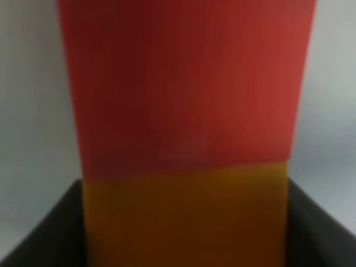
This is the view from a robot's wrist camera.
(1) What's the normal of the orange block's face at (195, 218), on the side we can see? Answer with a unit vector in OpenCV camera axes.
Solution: [0.15, 0.49, -0.86]
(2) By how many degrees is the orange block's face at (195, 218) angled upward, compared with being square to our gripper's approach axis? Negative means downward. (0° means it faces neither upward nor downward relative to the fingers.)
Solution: -1
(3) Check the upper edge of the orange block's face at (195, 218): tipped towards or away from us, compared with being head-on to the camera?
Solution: towards
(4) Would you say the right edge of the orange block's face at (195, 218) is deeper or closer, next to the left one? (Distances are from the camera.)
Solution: deeper
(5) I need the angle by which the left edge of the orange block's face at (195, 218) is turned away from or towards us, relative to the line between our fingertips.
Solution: towards by 5°
